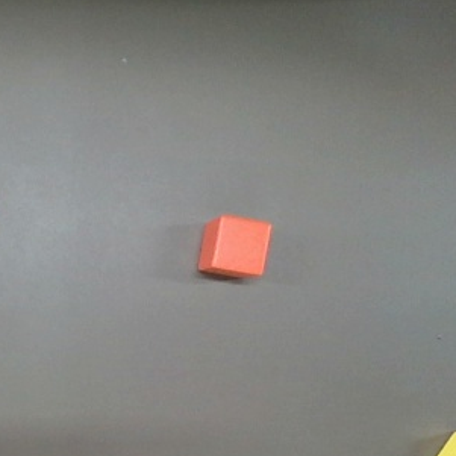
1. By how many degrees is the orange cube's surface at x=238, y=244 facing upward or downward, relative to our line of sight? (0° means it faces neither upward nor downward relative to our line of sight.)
1 degree up.
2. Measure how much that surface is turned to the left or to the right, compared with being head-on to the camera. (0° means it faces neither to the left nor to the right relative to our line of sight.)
21 degrees right.
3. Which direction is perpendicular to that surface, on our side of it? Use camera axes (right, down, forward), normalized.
[0.34, -0.05, -0.94]
